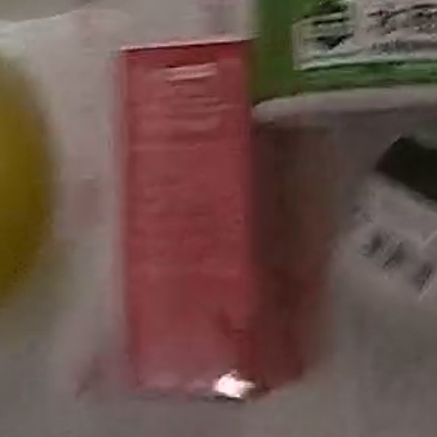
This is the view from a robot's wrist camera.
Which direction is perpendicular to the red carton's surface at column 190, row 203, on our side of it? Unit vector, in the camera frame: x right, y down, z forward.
(-0.31, -0.06, -0.95)
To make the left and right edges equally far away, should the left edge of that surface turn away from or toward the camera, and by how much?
Turn it 20° toward the camera
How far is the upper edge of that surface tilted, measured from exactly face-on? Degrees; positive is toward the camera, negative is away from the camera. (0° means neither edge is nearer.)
-4
